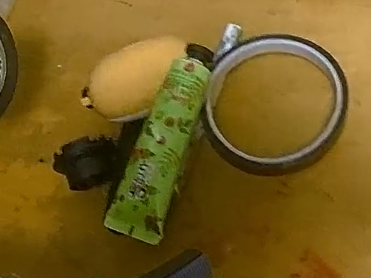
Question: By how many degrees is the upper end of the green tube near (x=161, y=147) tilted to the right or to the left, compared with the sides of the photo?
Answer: 19° right

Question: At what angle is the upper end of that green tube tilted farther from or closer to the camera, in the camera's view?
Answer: 6° farther

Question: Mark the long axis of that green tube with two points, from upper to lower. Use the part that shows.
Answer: (x=194, y=58) and (x=133, y=238)

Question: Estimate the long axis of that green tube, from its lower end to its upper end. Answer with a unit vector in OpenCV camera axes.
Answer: [0.33, -0.94, 0.13]

